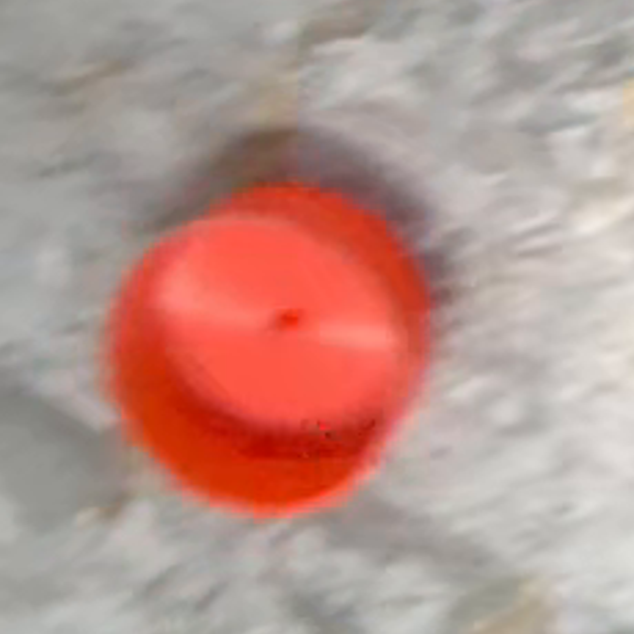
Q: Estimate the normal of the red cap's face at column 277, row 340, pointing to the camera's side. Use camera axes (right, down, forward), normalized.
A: x=-0.47, y=0.44, z=-0.76
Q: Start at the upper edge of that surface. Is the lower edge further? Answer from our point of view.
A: Yep
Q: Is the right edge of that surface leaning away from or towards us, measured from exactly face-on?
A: Towards
